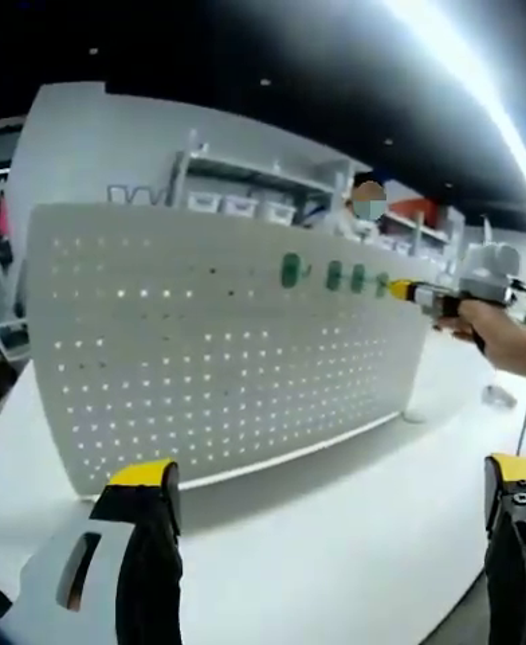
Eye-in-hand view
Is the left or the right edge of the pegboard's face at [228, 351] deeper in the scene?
The right edge

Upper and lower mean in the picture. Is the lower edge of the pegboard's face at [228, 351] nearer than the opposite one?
No

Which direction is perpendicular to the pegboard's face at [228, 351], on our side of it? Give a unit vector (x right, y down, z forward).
[0.46, 0.26, -0.85]

